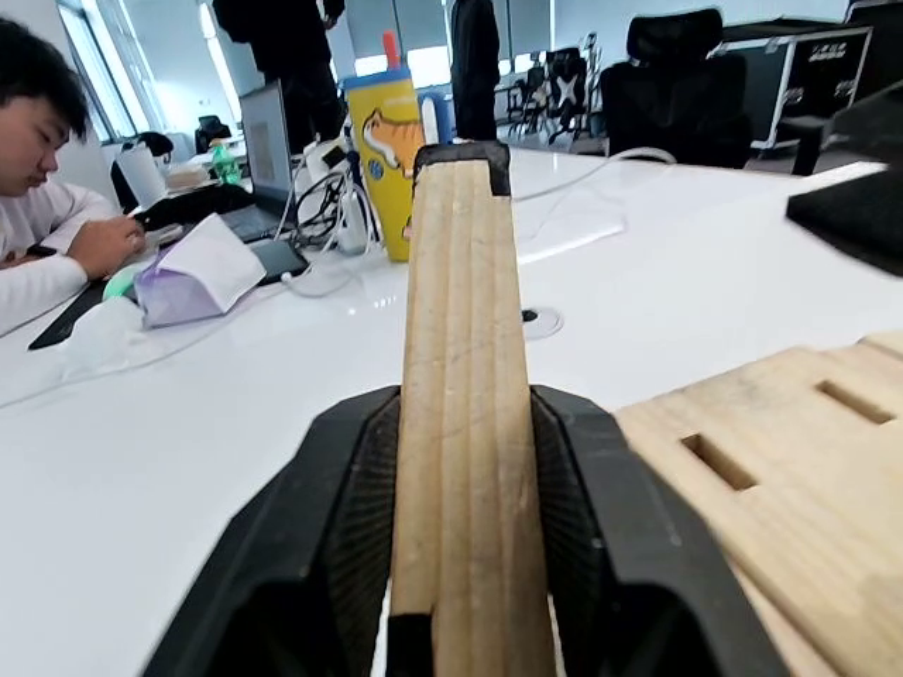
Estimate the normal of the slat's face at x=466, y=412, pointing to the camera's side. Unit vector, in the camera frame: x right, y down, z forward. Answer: (-0.04, -0.61, -0.79)
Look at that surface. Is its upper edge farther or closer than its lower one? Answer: Farther
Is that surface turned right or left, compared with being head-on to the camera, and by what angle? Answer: Left by 1°
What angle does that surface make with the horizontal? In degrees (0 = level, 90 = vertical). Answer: 24°
